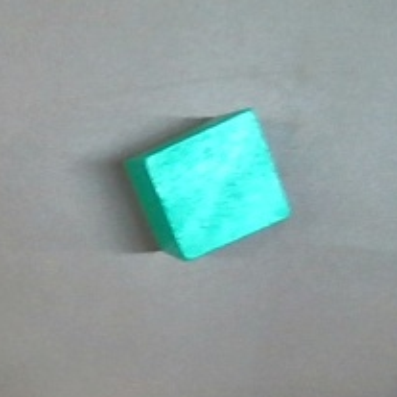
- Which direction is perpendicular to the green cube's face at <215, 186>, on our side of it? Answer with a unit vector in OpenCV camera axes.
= (0.25, 0.03, -0.97)
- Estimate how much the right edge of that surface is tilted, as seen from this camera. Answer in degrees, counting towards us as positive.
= -15
